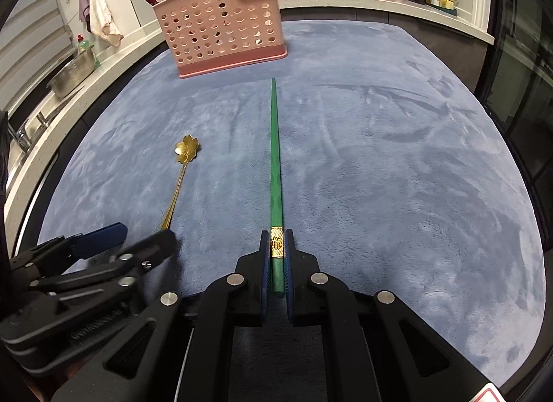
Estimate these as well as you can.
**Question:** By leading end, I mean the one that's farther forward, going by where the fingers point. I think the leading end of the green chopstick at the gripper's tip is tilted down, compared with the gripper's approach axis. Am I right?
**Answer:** nope

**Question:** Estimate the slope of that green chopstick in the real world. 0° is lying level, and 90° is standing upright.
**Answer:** 2°

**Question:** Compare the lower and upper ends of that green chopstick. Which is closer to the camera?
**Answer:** the lower end

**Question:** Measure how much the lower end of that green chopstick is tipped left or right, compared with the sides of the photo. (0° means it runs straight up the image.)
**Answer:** 2° right

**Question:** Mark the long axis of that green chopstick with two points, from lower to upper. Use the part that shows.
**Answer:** (279, 295) and (273, 78)

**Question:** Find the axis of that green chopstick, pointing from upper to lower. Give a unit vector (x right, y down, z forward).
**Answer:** (0.02, 0.85, -0.53)

